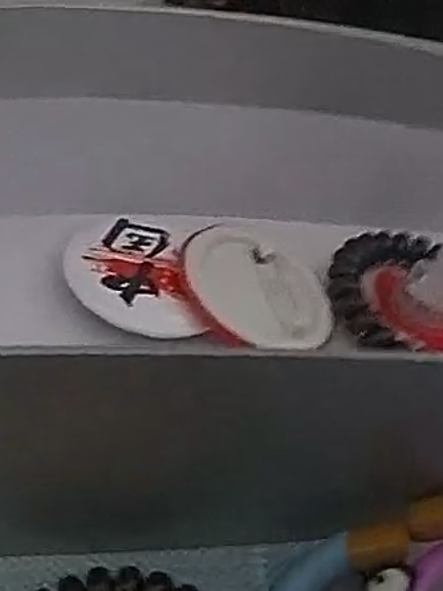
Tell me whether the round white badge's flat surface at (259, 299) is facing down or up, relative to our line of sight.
Up.
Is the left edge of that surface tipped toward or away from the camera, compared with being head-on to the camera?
Toward.
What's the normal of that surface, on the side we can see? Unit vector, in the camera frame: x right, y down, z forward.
[0.36, -0.63, -0.69]
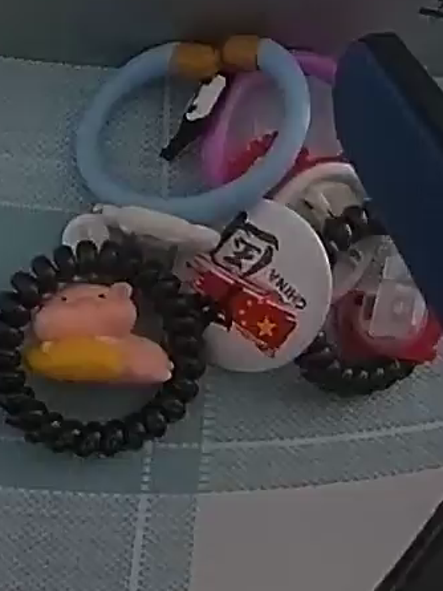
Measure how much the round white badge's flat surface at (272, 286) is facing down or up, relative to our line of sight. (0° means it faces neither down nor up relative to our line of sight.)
Down by 13°.
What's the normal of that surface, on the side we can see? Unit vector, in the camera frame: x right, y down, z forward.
[-0.23, 0.22, -0.95]
